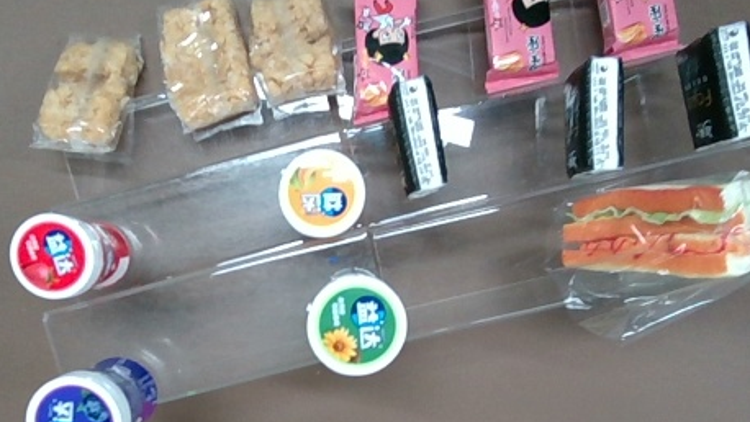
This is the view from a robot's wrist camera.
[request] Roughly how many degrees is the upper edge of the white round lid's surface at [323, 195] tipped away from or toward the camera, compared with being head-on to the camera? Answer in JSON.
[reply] {"direction": "away", "degrees": 4}
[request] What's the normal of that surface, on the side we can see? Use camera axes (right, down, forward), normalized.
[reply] [0.06, -0.05, -1.00]
